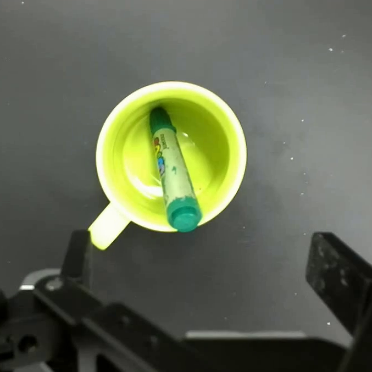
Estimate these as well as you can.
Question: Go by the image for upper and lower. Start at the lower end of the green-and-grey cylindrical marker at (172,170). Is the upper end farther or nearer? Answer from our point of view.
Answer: Farther.

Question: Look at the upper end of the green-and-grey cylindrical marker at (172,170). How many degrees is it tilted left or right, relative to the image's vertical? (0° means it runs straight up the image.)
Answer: Left by 14°.

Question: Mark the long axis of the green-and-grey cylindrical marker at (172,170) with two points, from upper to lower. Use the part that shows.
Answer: (156,107) and (187,231)

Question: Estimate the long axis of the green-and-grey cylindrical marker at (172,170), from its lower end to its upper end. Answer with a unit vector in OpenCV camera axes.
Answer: [-0.18, -0.63, 0.76]

